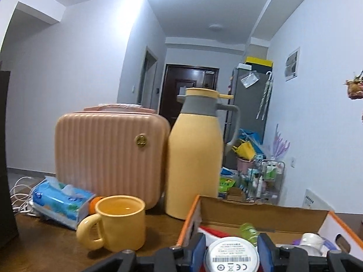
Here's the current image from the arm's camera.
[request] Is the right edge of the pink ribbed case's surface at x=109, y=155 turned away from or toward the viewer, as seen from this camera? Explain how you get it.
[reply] Normal (right, down, forward): x=-0.07, y=0.07, z=-0.99
Result: Toward the viewer
